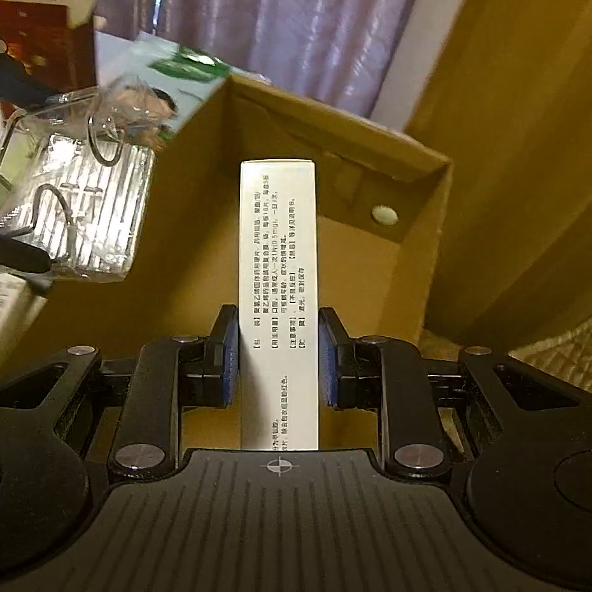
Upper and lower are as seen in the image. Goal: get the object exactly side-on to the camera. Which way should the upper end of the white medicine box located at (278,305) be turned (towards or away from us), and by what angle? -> Turn it towards us by 3°.
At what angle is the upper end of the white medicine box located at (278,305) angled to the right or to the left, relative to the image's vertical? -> Left by 1°.
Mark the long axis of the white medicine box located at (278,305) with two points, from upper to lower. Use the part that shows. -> (277,159) and (280,450)
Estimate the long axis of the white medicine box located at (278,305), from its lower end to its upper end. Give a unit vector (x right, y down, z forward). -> x=-0.02, y=-1.00, z=0.07
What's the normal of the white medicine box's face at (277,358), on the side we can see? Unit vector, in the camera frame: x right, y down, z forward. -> x=0.02, y=-0.04, z=-1.00
